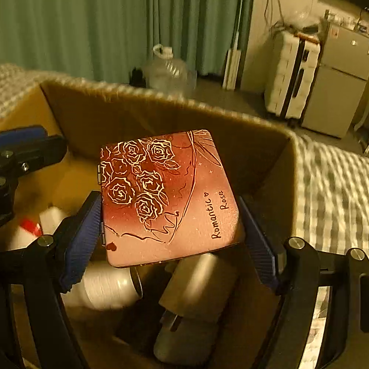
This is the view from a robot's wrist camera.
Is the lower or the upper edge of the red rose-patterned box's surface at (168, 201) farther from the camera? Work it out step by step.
Normal (right, down, forward): x=0.04, y=-0.45, z=-0.89
Result: upper
